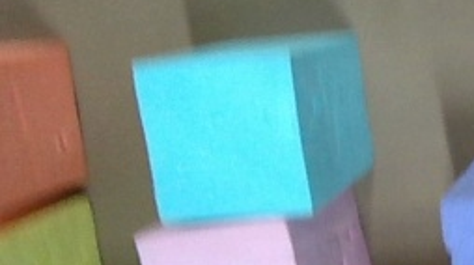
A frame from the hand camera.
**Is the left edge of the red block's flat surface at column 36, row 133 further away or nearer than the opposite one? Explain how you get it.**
Normal (right, down, forward): [0.86, -0.03, -0.51]
Result: Nearer.

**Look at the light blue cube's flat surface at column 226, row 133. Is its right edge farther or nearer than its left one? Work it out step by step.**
Normal (right, down, forward): [-0.47, 0.22, -0.86]
Result: Nearer.

